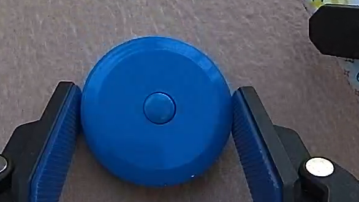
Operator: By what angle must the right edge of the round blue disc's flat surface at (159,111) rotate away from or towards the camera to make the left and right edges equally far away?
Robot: turn it 8° towards the camera
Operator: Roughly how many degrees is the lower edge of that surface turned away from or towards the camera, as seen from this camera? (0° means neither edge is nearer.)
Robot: 3° towards
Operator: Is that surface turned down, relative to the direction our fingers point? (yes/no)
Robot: no
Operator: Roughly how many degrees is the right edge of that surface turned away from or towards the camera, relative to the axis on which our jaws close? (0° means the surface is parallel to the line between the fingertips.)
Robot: 6° away
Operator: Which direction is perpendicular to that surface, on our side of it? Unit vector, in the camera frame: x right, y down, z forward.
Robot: [0.19, -0.09, -0.98]
